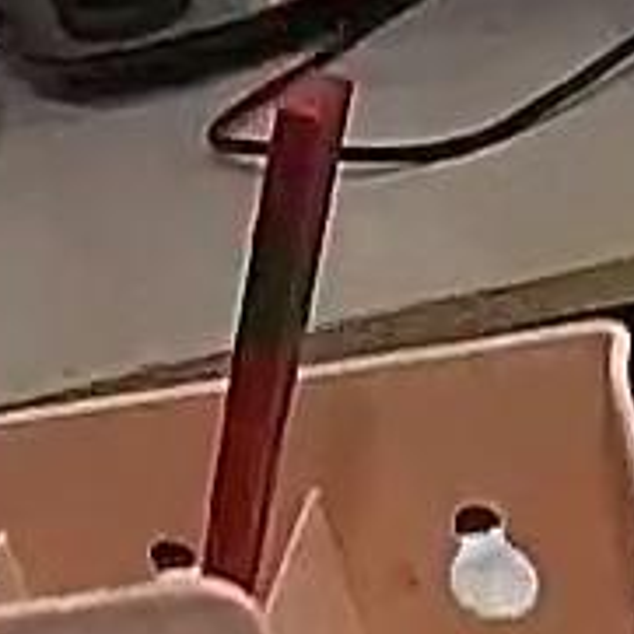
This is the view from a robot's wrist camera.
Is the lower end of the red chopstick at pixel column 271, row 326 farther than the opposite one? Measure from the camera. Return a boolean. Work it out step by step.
Ends: lower column 224, row 587; upper column 321, row 66
Axis, upper to lower (right, down, forward): [-0.16, 0.82, 0.54]
Result: True
